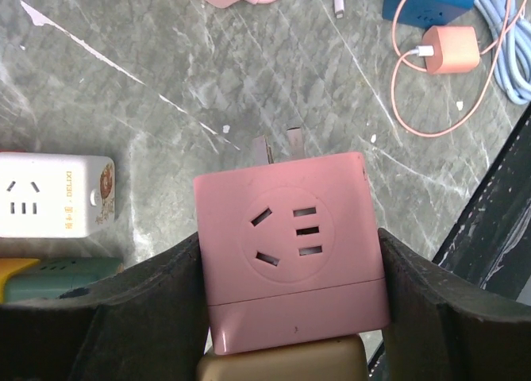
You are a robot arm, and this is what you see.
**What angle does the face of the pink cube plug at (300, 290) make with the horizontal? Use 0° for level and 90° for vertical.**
16°

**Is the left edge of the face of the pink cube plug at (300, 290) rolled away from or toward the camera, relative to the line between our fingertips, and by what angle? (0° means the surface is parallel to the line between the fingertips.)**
4° toward the camera

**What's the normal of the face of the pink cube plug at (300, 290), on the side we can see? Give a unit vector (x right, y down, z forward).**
x=-0.08, y=-0.13, z=-0.99

